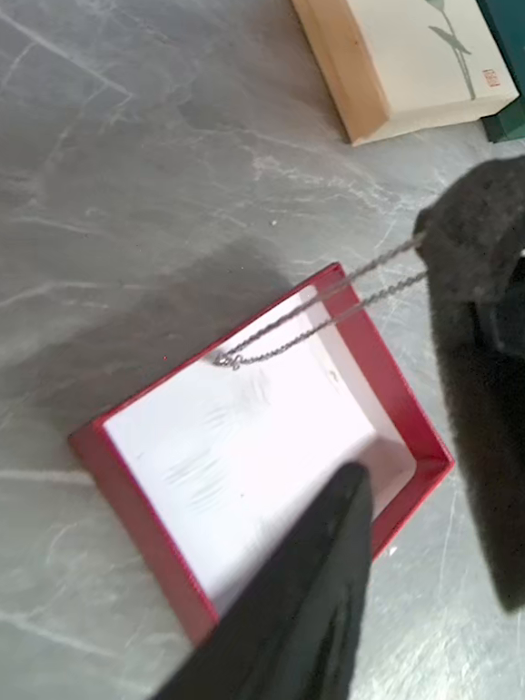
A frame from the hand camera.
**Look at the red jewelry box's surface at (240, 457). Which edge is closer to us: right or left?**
the left edge

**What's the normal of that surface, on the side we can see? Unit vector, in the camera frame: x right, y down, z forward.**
x=0.38, y=-0.17, z=-0.91

